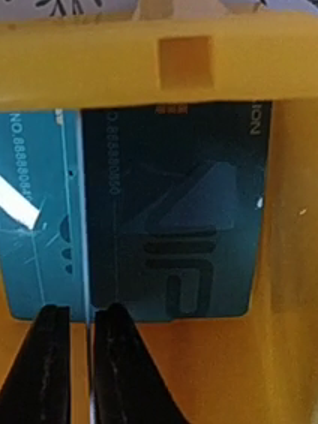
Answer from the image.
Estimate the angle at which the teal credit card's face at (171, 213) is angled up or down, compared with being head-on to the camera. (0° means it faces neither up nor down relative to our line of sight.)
34° down.
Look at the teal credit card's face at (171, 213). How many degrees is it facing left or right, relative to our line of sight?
3° right.
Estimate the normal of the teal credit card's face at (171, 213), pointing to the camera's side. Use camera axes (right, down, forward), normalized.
x=0.02, y=0.55, z=-0.83
